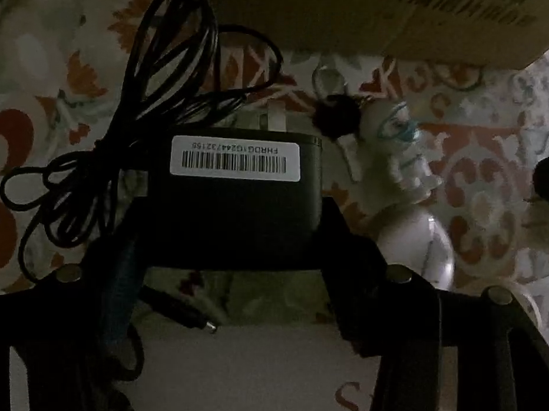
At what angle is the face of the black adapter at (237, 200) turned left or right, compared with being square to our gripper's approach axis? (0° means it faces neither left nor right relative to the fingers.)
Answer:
right by 6°
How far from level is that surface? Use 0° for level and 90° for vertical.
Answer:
11°
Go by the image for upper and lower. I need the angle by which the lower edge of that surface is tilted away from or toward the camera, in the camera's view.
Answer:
away by 1°
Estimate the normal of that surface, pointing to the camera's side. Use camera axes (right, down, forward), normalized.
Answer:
(0.21, 0.03, -0.98)
